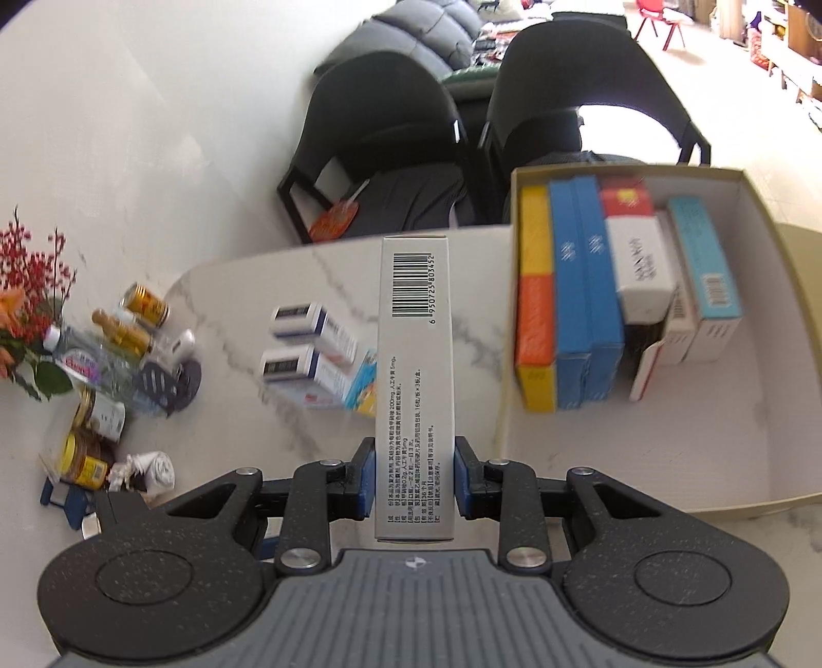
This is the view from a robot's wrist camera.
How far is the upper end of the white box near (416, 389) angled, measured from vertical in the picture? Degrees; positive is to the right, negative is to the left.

0

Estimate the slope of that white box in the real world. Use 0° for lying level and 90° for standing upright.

11°

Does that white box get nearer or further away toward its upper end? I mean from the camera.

Further away

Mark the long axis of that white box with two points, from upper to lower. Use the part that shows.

(417, 236) and (416, 542)

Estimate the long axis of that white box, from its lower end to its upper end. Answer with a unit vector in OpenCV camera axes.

[0.01, -0.94, 0.34]

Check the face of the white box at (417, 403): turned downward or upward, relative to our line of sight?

Upward

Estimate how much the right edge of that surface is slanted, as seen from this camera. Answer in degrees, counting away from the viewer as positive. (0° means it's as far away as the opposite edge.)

0

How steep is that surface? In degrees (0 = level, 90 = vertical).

23°

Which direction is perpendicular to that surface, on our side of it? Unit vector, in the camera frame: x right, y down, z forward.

[-0.02, -0.34, -0.94]

